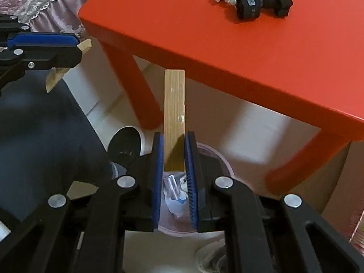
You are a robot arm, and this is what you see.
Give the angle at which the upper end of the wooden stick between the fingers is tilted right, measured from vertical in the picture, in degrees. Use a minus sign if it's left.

-1

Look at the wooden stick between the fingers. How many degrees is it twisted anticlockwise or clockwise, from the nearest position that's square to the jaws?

anticlockwise by 1°

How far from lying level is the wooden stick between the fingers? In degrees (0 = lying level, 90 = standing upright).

17°

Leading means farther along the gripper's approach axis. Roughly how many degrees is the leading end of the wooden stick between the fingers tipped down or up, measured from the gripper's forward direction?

up by 59°

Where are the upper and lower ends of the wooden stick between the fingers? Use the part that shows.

(173, 69) and (174, 172)

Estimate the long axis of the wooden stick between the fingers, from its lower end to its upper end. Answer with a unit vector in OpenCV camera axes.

x=-0.02, y=-1.00, z=0.06

